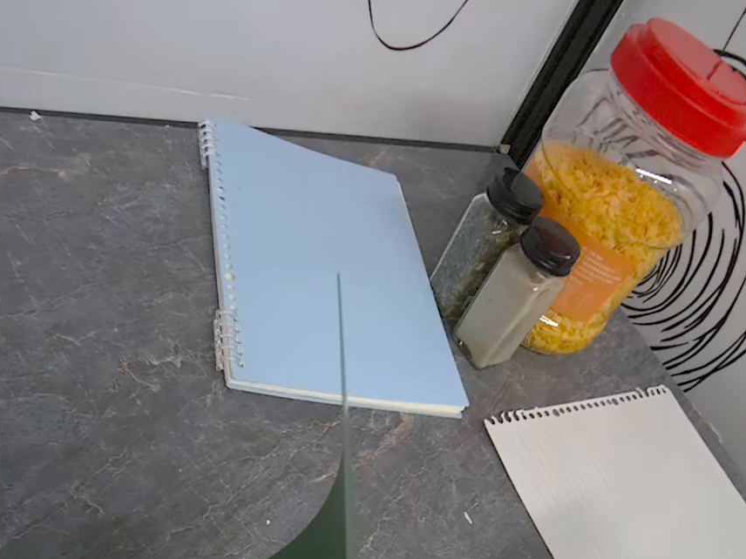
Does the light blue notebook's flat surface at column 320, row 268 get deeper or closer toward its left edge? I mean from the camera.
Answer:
Closer
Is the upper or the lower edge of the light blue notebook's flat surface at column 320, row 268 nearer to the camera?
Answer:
Lower
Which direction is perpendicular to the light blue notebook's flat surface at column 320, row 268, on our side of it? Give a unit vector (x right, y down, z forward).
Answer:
[0.41, -0.72, -0.57]
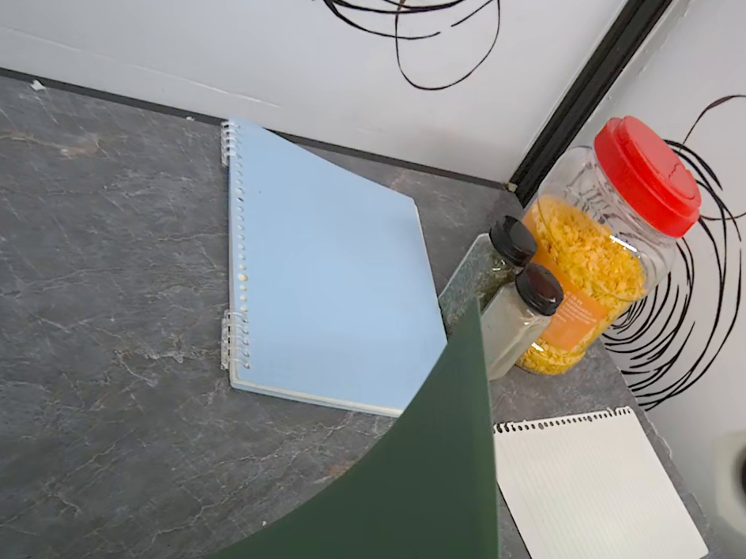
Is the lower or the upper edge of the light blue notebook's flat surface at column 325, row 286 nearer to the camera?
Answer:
Lower
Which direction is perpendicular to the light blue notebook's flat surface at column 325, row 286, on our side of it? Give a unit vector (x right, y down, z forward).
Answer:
[0.45, -0.66, -0.61]
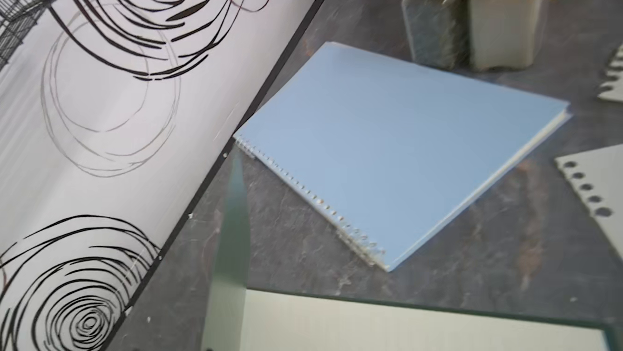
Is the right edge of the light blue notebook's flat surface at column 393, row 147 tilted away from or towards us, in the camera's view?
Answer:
Towards
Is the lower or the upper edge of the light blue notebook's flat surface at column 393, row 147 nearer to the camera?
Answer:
Lower
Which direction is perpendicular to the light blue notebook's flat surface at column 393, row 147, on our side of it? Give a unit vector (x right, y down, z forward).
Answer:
[-0.29, -0.52, -0.80]
